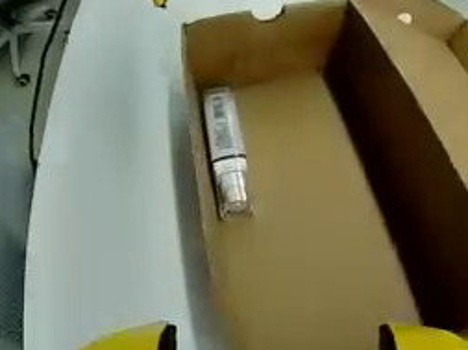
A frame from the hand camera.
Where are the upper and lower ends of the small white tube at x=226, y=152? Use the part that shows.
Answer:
x=217, y=88 and x=236, y=215
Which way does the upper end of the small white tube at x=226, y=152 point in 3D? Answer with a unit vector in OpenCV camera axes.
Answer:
[-0.14, -0.87, 0.48]
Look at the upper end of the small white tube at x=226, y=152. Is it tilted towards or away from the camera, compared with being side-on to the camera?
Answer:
away
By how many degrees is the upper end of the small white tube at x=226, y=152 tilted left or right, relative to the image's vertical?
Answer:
9 deg left
